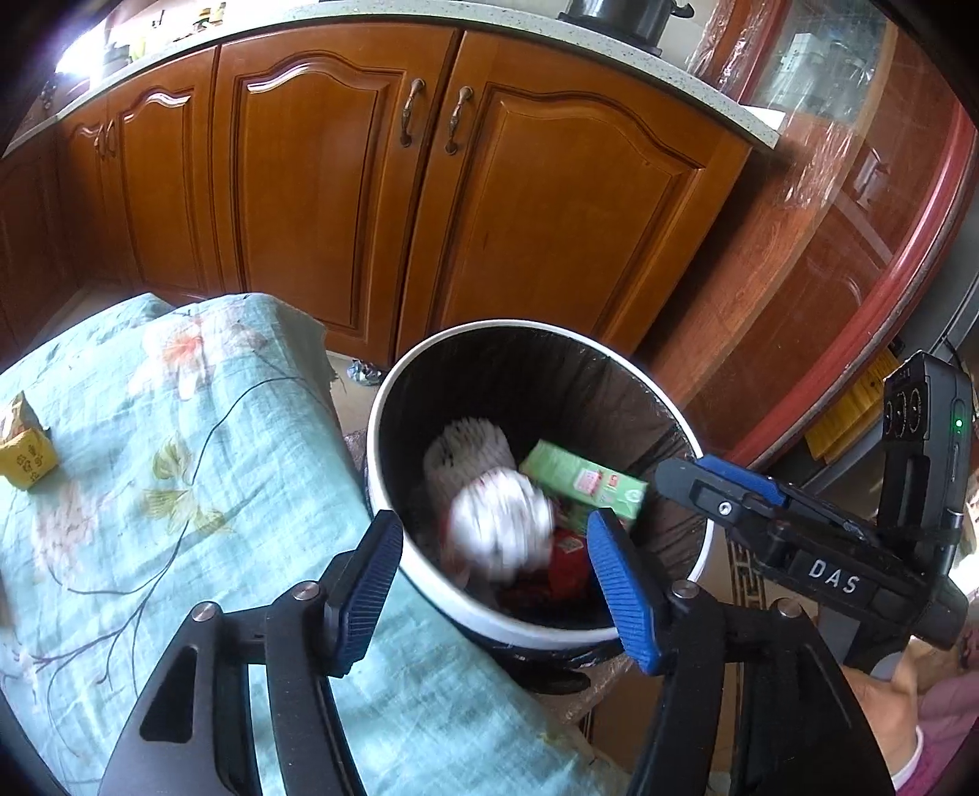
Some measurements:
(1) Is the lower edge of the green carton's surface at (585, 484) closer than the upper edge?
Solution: Yes.
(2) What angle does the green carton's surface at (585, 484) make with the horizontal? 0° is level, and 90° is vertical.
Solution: 23 deg.
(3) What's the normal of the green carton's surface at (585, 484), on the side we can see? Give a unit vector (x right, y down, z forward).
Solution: [-0.11, -0.52, -0.85]
